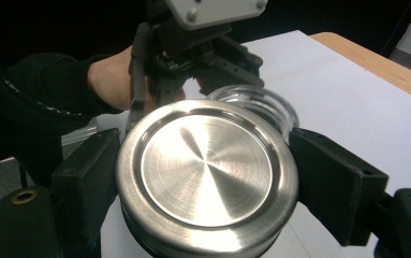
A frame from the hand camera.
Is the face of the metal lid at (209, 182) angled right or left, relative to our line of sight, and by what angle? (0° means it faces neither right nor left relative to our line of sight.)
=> right by 5 degrees
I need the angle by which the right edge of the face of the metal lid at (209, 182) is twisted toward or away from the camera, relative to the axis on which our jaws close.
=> toward the camera by 2 degrees
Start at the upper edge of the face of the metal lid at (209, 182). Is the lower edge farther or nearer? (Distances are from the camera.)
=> nearer
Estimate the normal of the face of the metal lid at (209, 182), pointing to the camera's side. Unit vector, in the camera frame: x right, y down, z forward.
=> [0.06, -0.60, -0.79]
